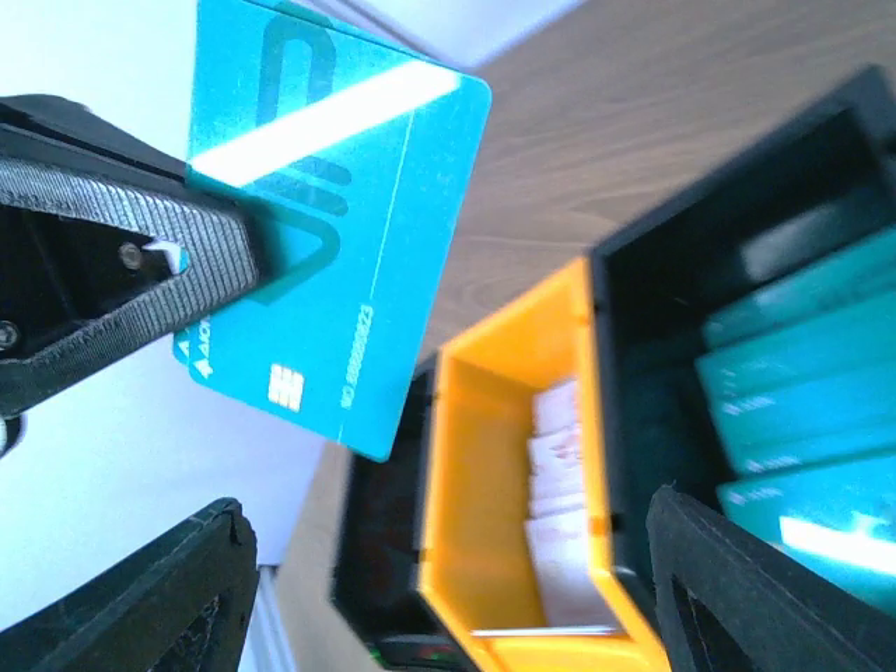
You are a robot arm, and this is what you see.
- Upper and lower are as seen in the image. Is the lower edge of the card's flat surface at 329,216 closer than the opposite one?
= no
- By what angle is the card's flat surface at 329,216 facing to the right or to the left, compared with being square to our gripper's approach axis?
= to the left by 13 degrees
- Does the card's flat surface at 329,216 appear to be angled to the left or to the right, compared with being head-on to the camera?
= to the left
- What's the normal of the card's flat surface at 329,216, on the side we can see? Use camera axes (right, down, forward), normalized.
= x=-0.24, y=0.38, z=-0.89
